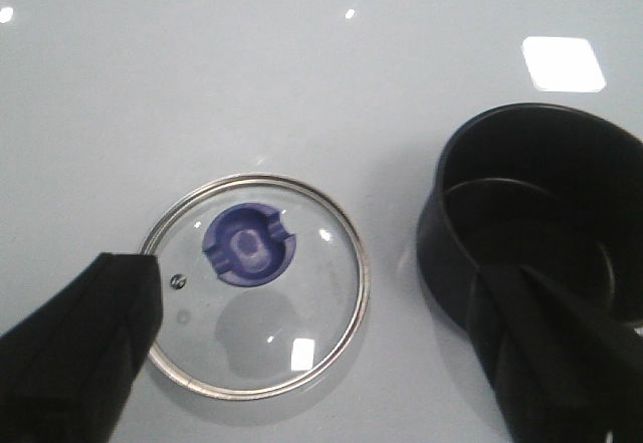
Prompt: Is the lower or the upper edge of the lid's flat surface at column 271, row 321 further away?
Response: Upper.

